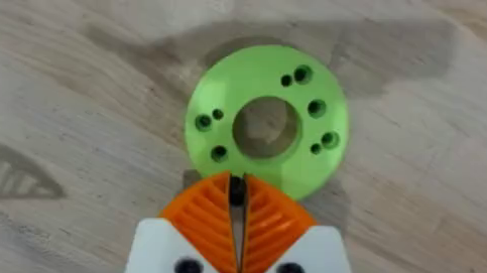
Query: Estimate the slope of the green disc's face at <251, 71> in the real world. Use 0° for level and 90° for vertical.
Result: 1 degree.
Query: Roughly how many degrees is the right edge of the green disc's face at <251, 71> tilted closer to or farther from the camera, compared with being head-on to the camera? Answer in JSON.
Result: {"direction": "farther", "degrees": 2}
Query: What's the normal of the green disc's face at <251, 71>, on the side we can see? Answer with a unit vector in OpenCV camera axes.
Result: [0.02, 0.14, -0.99]
